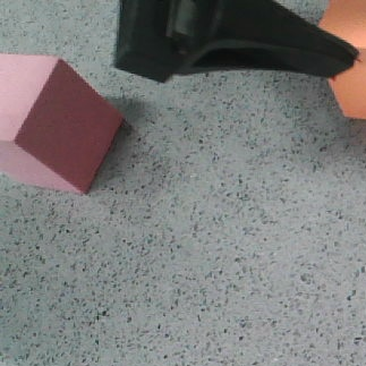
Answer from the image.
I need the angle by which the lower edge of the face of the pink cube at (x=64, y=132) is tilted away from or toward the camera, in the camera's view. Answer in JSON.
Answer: {"direction": "away", "degrees": 6}
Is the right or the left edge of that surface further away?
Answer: The right edge
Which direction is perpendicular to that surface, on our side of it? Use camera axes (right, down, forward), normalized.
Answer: (0.77, 0.13, -0.63)
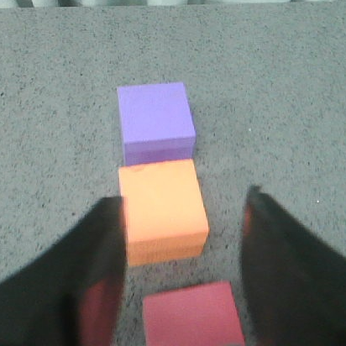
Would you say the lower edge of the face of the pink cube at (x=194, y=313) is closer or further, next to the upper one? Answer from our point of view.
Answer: Closer
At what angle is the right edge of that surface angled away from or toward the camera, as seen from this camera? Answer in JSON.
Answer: {"direction": "away", "degrees": 6}
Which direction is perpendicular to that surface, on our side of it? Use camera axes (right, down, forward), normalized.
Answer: (0.06, -0.48, -0.87)
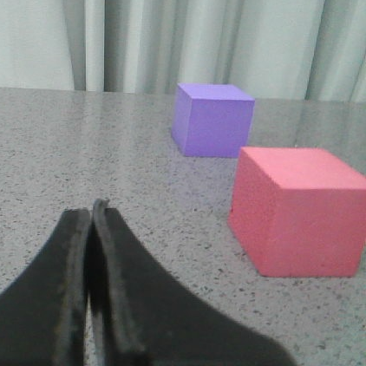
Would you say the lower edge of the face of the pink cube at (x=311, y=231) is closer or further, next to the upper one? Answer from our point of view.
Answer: Further
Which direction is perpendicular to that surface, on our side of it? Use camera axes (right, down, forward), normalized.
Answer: (0.24, 0.44, -0.87)
